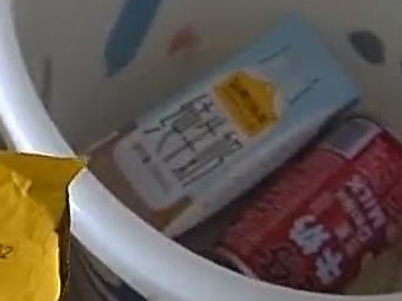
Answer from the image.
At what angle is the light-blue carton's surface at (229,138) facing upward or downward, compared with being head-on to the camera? 24 deg upward
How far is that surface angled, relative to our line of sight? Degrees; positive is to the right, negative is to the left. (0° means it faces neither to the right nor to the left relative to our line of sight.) 6
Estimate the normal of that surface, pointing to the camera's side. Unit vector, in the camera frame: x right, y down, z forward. [0.07, -0.39, -0.92]
